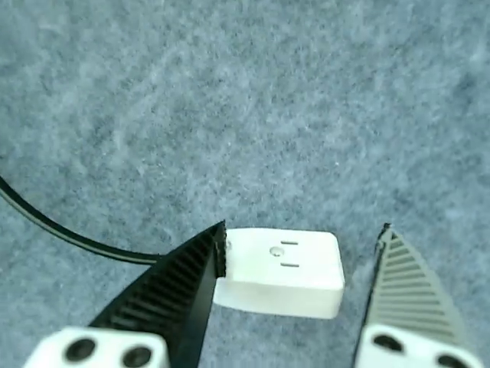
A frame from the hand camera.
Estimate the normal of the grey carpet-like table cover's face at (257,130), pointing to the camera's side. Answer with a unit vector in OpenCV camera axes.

[-0.04, 0.35, -0.94]

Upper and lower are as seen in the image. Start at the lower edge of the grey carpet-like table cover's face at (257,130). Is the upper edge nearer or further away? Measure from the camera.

Nearer.

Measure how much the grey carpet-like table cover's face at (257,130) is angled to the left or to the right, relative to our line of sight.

0 degrees.

